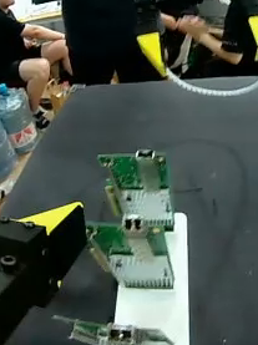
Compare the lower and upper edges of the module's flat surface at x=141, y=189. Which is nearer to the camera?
upper

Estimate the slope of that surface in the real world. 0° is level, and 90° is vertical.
86°

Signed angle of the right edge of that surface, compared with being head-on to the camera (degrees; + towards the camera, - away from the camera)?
7

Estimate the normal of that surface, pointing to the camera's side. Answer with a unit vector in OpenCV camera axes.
(-0.13, 0.67, -0.73)

